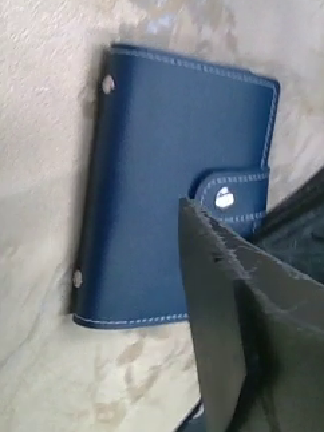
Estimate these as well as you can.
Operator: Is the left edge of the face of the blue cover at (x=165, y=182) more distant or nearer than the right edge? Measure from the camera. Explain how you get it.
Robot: Normal (right, down, forward): [0.58, 0.25, -0.78]
Result: nearer
